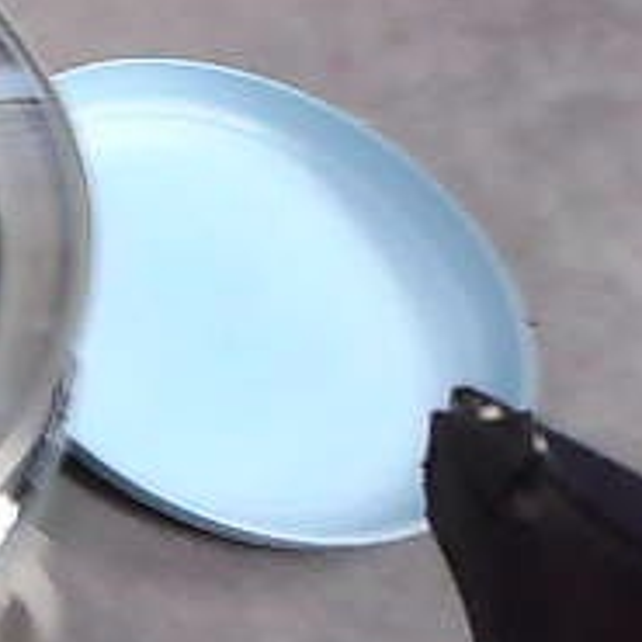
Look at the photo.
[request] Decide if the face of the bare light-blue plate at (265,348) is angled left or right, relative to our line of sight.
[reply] Right.
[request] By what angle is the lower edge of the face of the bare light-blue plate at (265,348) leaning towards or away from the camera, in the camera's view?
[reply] Towards by 38°.
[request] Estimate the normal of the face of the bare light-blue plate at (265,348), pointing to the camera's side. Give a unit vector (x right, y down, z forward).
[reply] [0.38, -0.59, -0.71]
